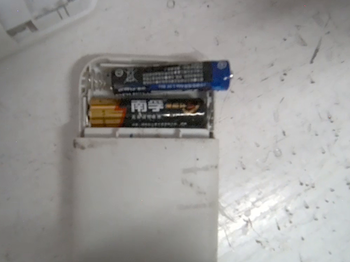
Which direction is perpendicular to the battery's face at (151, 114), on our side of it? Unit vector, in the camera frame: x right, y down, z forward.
[0.18, -0.05, -0.98]
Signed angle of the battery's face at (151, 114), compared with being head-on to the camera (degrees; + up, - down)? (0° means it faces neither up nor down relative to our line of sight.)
6
